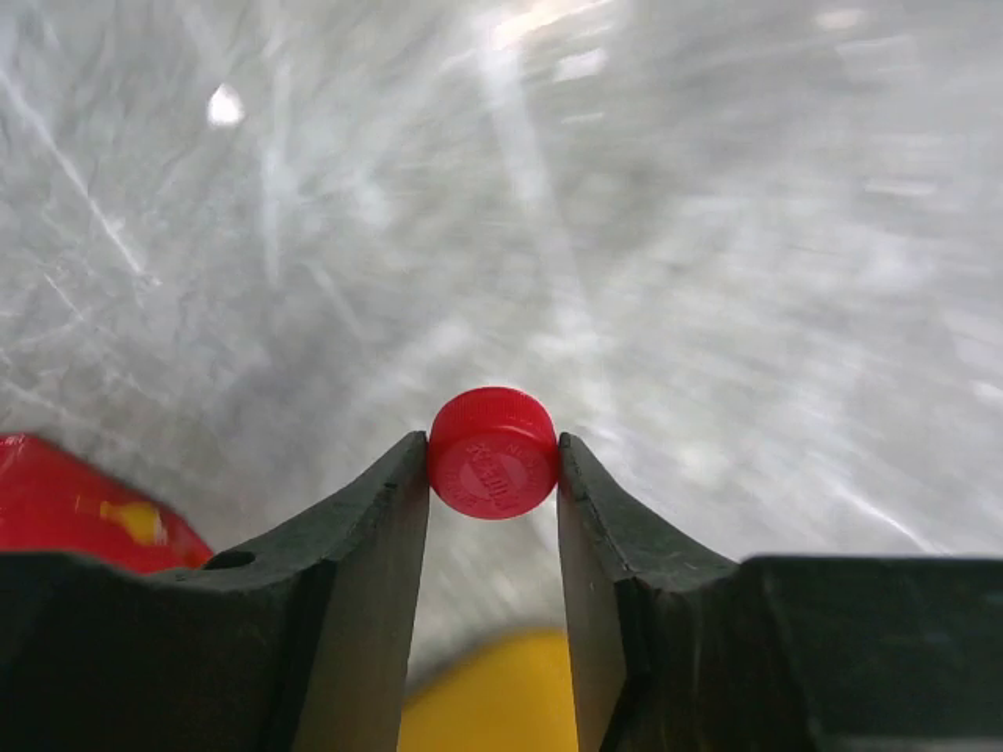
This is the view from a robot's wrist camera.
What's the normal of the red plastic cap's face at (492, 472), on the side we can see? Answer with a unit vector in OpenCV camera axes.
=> (0.07, 0.56, -0.82)
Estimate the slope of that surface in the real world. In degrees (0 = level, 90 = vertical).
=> 9°
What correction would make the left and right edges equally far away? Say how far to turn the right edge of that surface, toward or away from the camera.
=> turn it 5° toward the camera
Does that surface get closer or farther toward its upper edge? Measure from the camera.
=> closer
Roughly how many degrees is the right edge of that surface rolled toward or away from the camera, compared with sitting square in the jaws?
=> 6° away
